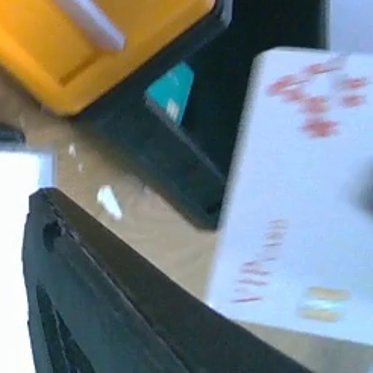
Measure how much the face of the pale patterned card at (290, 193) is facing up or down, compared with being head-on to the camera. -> 35° down
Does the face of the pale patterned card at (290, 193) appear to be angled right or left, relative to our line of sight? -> Right
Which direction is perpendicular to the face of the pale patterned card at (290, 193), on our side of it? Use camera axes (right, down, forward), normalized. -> (0.12, 0.56, -0.82)
